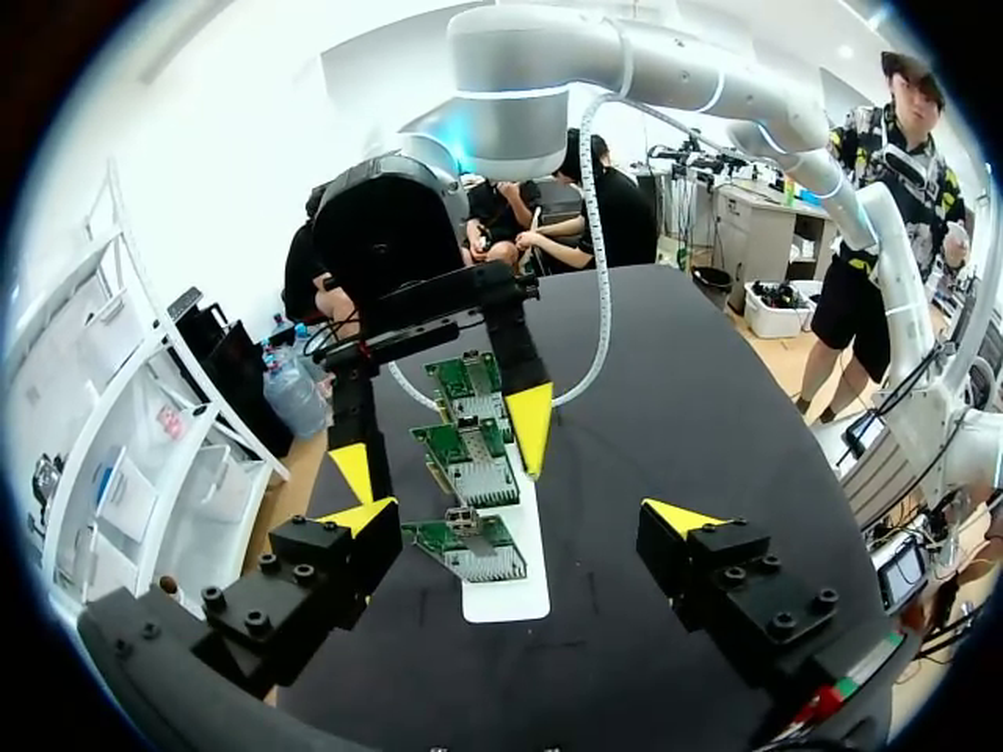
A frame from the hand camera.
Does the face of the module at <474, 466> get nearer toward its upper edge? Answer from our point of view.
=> Yes.
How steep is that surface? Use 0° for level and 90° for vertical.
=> 87°.
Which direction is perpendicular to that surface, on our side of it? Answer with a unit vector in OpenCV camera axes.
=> x=0.02, y=0.61, z=-0.79
